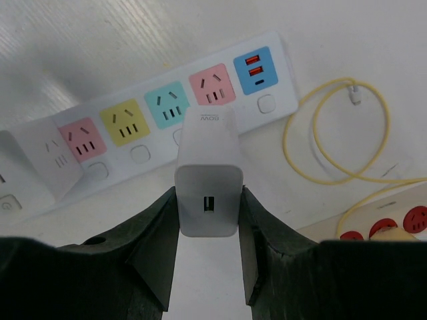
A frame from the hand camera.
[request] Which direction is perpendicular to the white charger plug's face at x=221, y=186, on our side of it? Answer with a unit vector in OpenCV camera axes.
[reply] (0.03, 0.59, -0.81)
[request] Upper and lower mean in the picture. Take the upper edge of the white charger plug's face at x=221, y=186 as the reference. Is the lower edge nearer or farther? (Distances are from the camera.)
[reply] farther
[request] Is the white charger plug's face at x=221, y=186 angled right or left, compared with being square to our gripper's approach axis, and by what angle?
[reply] 3 degrees right
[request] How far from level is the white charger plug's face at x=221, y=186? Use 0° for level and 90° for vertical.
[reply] 20 degrees
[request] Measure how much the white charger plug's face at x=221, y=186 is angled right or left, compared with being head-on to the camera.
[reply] 4 degrees right
